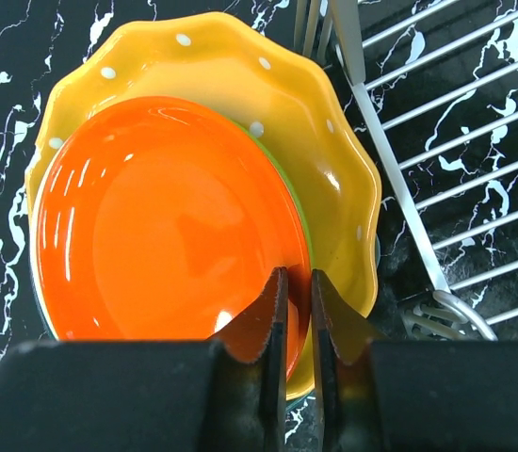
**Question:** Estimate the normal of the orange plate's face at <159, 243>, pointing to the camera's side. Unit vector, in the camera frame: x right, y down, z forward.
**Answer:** x=-0.35, y=0.07, z=-0.93

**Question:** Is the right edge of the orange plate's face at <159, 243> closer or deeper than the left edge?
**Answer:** closer

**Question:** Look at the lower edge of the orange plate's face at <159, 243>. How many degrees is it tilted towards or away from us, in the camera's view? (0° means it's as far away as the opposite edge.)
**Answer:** 8 deg away from us

